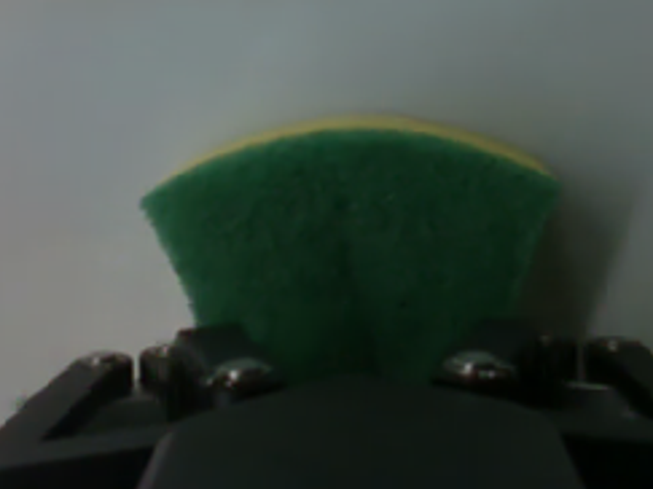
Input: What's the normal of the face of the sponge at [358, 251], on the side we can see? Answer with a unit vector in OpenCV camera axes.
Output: x=0.04, y=-0.38, z=-0.92
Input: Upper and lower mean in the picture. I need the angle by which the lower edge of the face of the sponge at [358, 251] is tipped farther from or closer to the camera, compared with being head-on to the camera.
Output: 22° closer to the camera
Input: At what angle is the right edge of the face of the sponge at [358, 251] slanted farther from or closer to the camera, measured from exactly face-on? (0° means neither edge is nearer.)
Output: 4° farther from the camera
